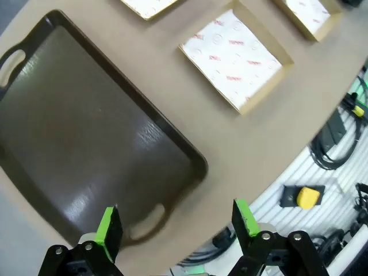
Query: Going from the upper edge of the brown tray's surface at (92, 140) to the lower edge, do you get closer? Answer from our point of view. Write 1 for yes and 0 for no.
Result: 0
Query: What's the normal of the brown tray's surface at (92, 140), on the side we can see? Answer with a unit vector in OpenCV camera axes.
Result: (0.07, 0.13, -0.99)
